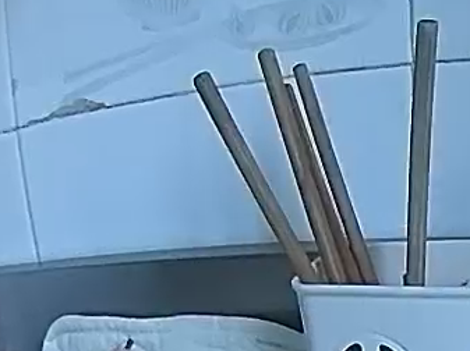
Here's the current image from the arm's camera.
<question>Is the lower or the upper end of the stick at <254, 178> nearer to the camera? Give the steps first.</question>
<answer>Ends: upper <199, 72>; lower <312, 283>
Axis, lower to upper (right, down, forward): [-0.50, -0.86, -0.13]
Result: the upper end</answer>
